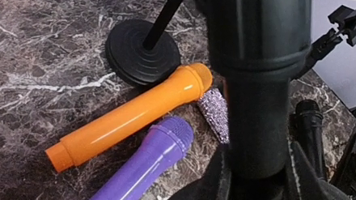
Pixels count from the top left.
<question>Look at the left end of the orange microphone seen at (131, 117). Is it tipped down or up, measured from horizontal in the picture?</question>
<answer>Down.</answer>
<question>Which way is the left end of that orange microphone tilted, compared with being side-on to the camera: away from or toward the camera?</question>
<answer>Toward.</answer>
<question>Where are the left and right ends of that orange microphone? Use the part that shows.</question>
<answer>(52, 163) and (209, 69)</answer>
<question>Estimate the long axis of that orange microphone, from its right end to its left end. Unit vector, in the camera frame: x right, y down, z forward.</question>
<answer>[-0.71, 0.47, -0.52]</answer>
